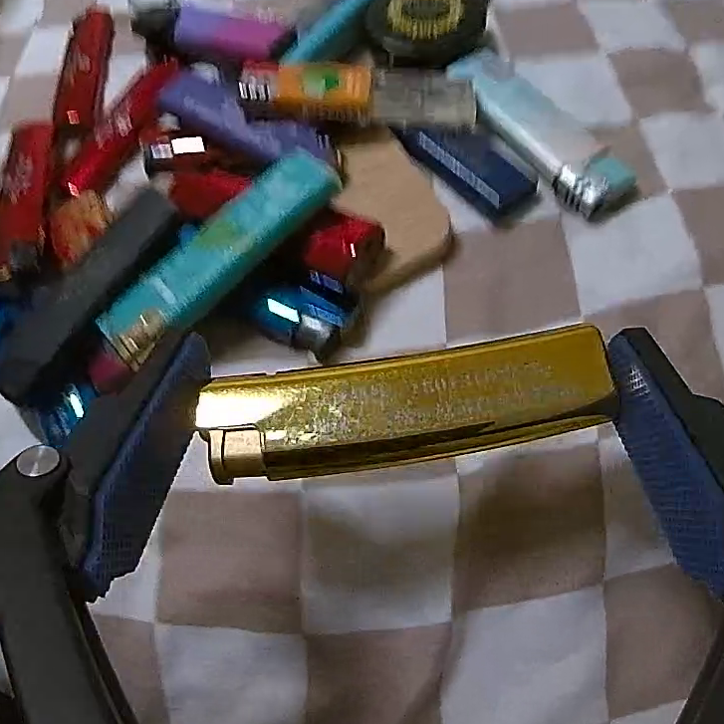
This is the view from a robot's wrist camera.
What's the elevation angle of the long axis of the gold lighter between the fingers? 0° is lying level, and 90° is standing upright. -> 5°
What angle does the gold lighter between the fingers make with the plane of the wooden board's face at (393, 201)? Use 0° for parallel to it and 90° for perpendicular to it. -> 4°
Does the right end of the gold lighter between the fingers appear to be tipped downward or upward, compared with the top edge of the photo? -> up
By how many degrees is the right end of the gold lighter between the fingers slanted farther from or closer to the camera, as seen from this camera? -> farther by 3°
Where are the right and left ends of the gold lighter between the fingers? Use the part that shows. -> (611, 370) and (197, 434)
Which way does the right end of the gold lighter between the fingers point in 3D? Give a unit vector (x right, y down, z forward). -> (0.99, -0.14, 0.00)
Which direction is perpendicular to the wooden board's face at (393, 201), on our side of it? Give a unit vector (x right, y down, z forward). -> (-0.12, -0.35, -0.93)
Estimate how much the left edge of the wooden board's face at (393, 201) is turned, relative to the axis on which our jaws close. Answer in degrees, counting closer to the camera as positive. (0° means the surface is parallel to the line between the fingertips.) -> -3
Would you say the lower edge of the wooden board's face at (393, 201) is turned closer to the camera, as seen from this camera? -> yes
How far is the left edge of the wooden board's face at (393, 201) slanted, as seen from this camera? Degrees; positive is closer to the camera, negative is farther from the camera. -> -5
